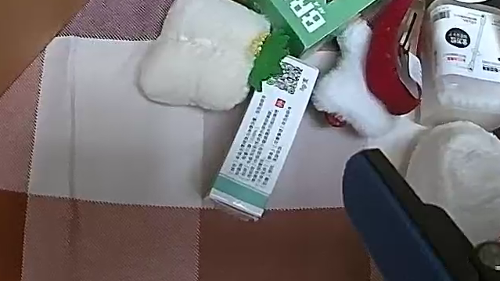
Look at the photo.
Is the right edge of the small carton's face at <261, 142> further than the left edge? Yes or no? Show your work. Normal (right, down, forward): [0.20, -0.16, -0.97]
Result: Yes.
